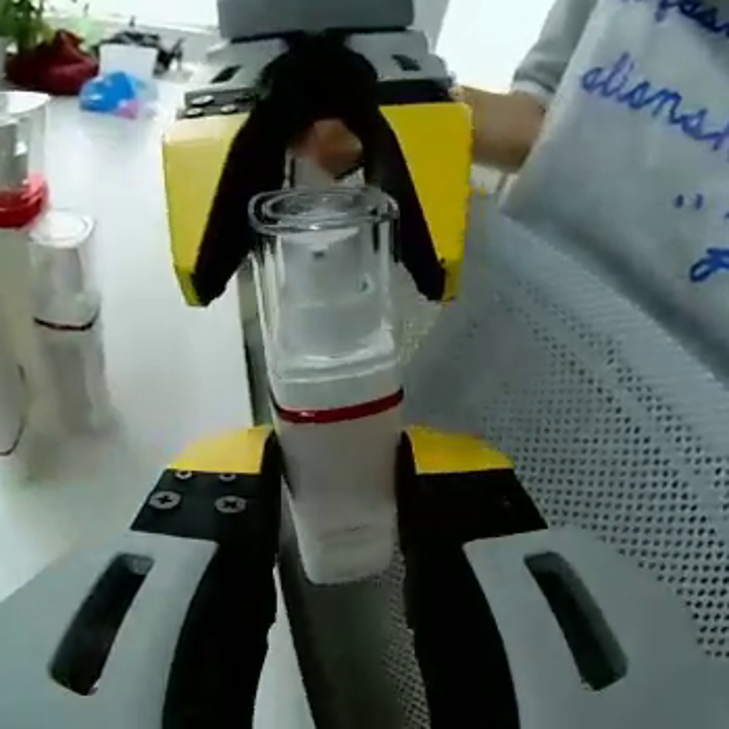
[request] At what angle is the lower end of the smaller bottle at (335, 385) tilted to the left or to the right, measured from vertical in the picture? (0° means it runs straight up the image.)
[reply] To the right by 4°.
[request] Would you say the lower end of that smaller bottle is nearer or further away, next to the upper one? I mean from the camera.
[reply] Further away.
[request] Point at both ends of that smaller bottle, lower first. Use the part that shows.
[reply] (349, 581) and (322, 186)
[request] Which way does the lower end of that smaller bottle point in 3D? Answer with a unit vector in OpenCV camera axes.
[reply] (0.04, 0.90, 0.44)
